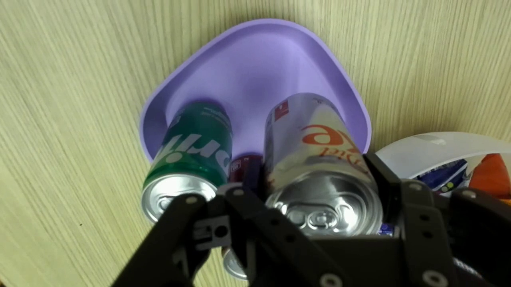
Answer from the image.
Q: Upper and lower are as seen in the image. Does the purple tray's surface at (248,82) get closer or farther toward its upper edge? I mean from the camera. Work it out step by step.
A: Normal (right, down, forward): [0.08, 0.53, -0.84]
Result: Closer
